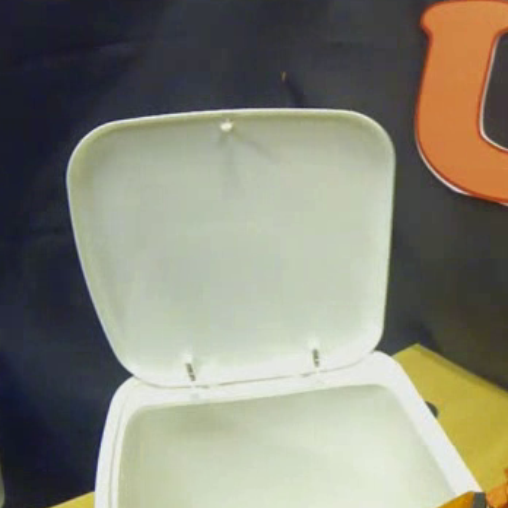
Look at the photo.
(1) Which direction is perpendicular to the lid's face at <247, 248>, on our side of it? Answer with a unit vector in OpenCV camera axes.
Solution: [-0.07, 0.34, -0.94]
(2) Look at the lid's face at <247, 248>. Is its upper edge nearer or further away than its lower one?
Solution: Nearer
